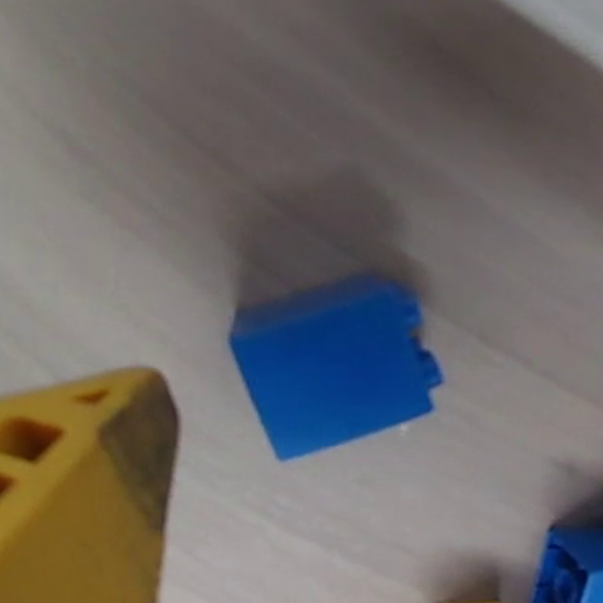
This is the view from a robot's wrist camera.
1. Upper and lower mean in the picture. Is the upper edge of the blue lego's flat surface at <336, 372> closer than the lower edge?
yes
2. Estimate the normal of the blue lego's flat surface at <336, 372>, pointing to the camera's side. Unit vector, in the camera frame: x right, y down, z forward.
(0.02, 0.16, -0.99)
